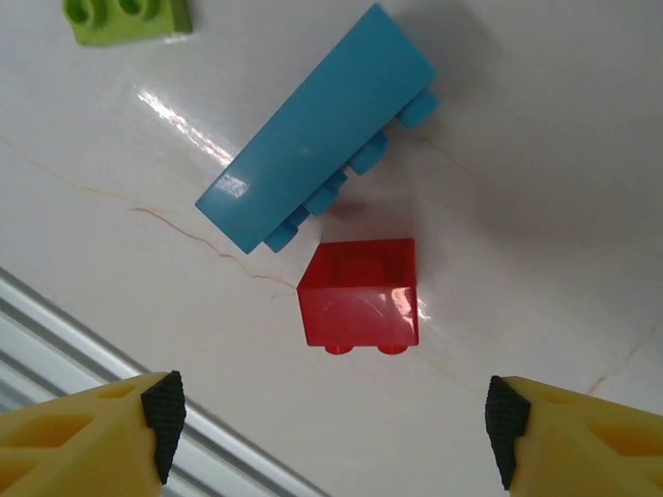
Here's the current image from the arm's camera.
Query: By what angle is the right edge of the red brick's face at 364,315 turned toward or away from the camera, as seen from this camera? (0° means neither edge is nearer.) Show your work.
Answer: Normal (right, down, forward): [-0.18, 0.40, -0.90]
Result: 8 degrees toward
